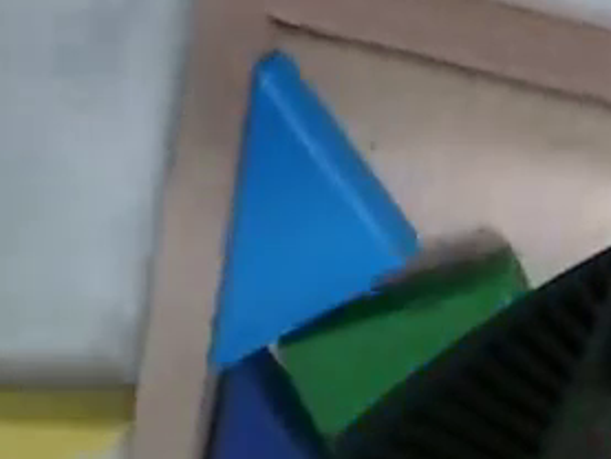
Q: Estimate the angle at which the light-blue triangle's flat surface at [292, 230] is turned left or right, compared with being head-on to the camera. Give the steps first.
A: Normal (right, down, forward): (-0.35, 0.37, -0.86)
Result: 23 deg left
